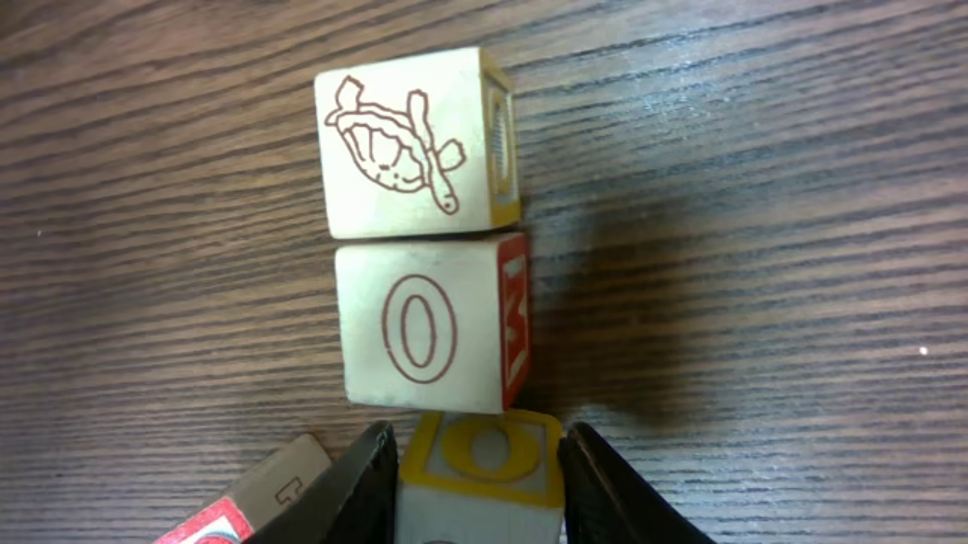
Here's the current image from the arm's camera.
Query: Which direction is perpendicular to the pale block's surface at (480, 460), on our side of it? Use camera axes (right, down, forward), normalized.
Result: (0.03, -0.93, -0.38)
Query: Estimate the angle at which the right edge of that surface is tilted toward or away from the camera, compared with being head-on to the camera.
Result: 3 degrees away from the camera
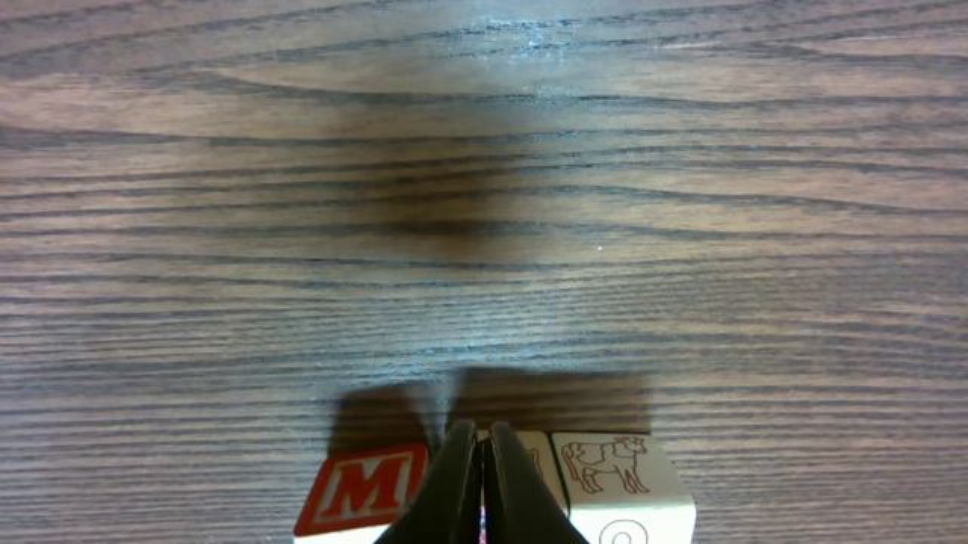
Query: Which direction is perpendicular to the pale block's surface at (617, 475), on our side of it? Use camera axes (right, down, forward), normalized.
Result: (0.01, -0.97, -0.25)
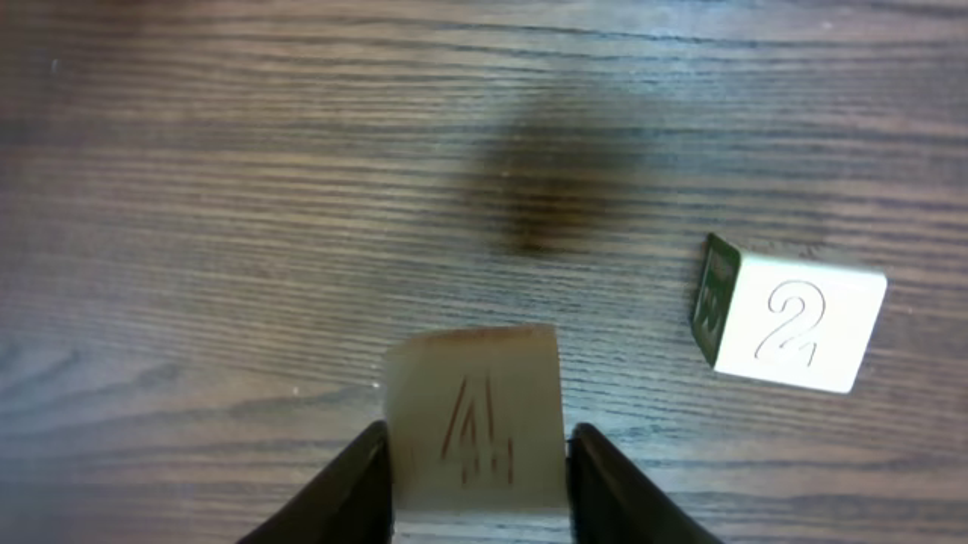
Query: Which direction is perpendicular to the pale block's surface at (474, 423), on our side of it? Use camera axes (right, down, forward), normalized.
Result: (-0.06, -0.07, -1.00)
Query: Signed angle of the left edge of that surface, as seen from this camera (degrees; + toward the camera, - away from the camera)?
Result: -5
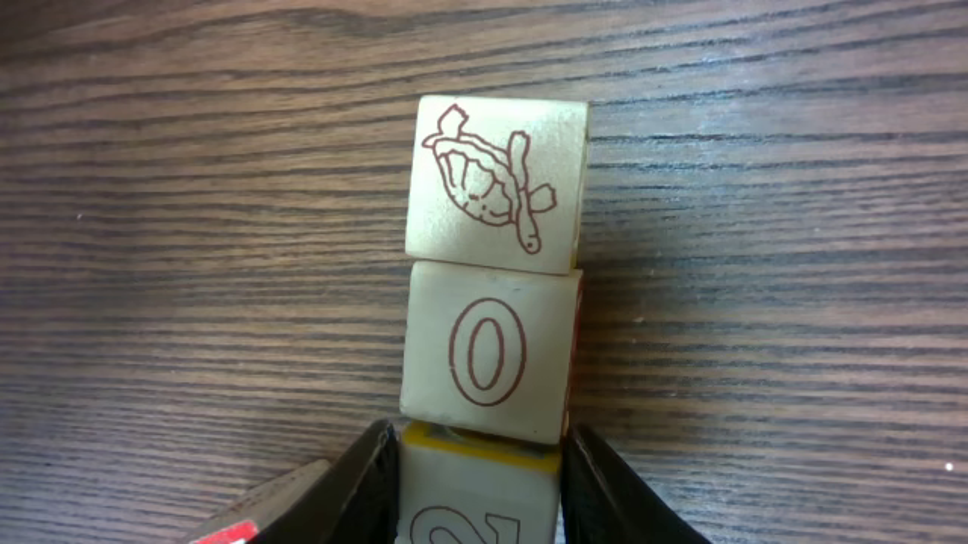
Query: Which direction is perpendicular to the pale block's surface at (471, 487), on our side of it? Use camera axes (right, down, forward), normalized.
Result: (-0.23, 0.08, -0.97)
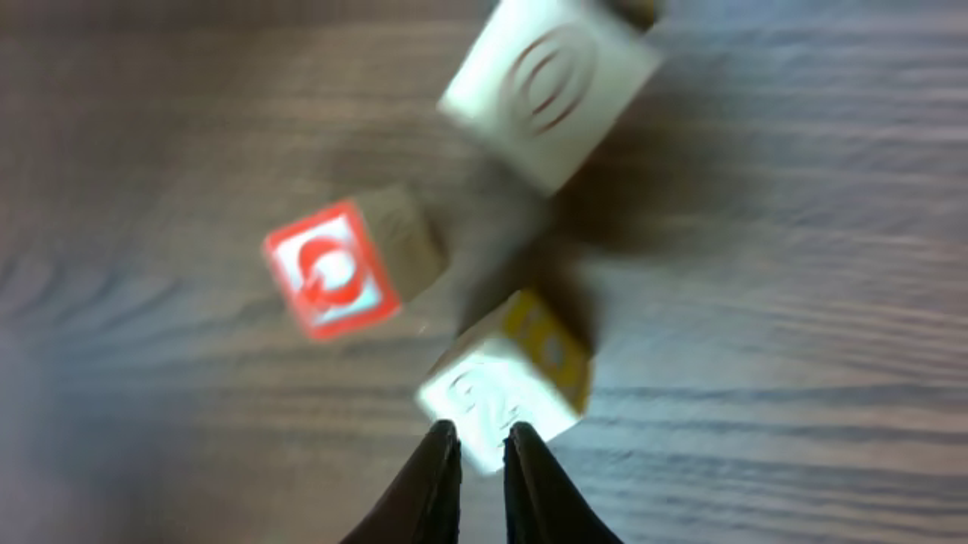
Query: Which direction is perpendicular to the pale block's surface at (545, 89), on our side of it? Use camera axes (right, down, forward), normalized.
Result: (-0.31, 0.32, -0.90)
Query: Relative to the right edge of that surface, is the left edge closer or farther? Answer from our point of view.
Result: farther
